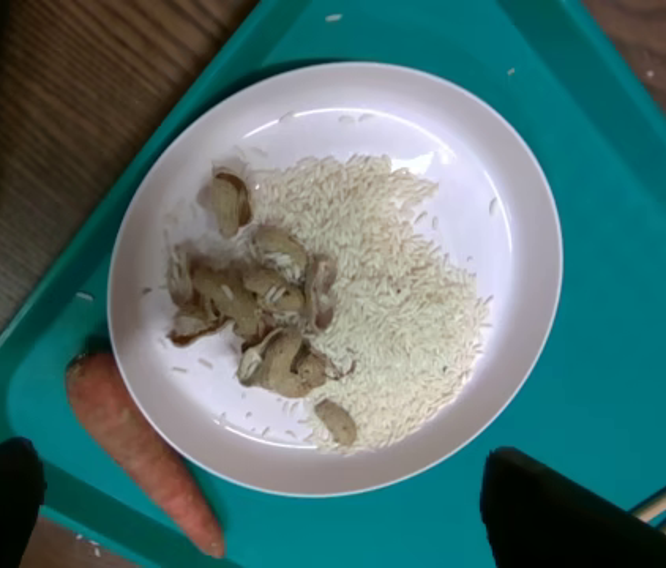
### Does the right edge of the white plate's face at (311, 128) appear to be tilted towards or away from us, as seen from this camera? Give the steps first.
Normal (right, down, forward): x=0.25, y=0.32, z=-0.91
Result: away from us

